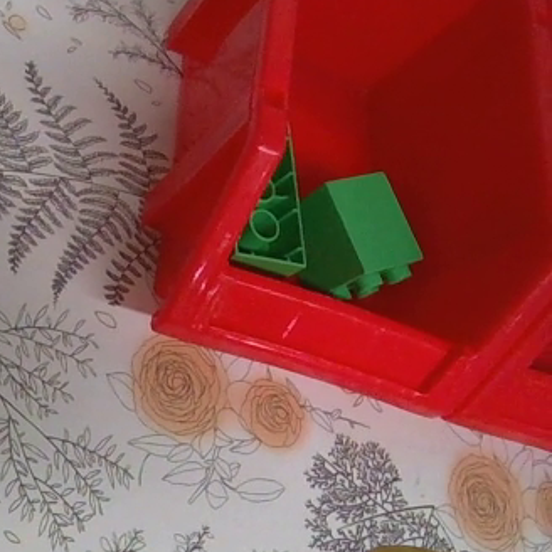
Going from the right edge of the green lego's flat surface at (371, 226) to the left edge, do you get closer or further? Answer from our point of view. closer
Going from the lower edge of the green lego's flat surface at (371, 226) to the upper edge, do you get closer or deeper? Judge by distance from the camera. deeper
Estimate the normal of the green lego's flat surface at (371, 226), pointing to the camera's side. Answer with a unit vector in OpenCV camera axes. [0.55, -0.37, -0.75]
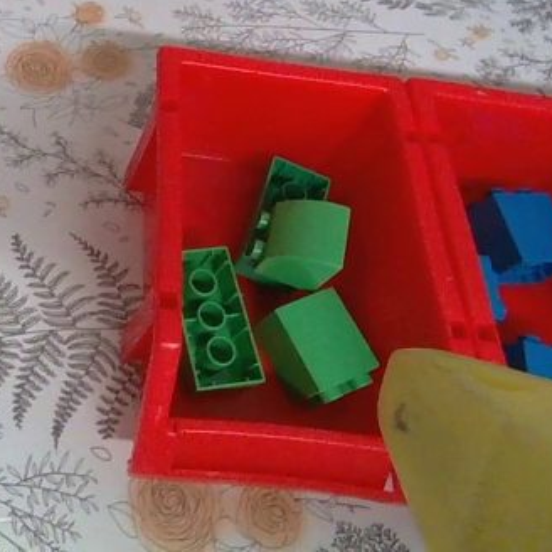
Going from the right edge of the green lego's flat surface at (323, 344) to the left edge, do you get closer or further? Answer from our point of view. closer
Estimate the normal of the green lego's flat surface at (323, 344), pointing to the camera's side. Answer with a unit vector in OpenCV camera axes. [0.35, -0.33, -0.88]
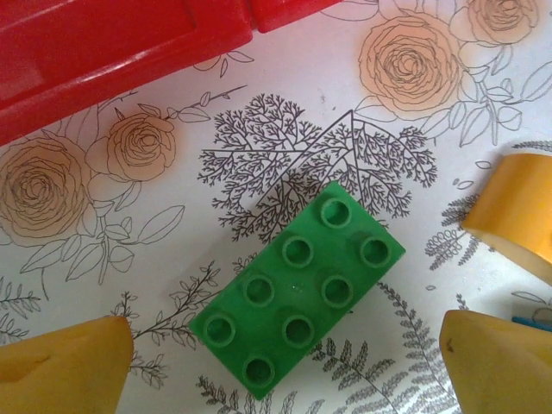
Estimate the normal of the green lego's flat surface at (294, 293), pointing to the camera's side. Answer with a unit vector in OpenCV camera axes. [-0.01, -0.09, -1.00]
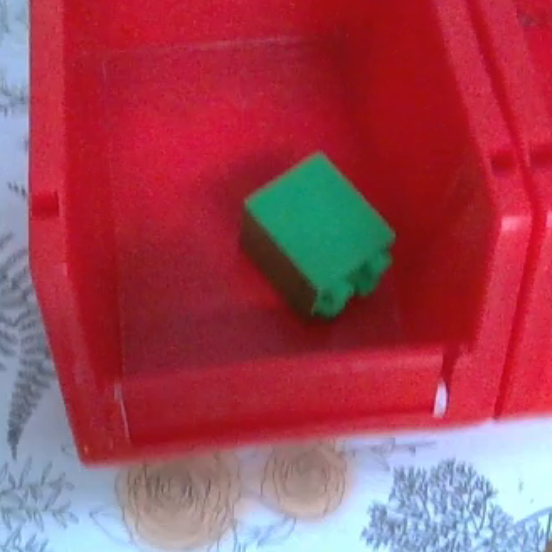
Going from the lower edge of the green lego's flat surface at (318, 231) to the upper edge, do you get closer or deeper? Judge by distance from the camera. deeper
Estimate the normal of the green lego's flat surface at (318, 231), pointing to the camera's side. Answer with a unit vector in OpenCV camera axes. [0.07, -0.38, -0.92]
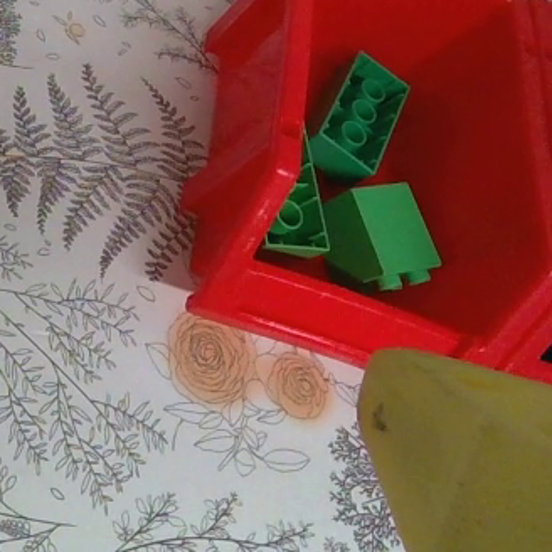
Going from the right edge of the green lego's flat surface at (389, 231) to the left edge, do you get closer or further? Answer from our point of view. closer
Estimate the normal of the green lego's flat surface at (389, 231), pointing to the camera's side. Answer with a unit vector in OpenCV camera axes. [0.53, -0.24, -0.81]
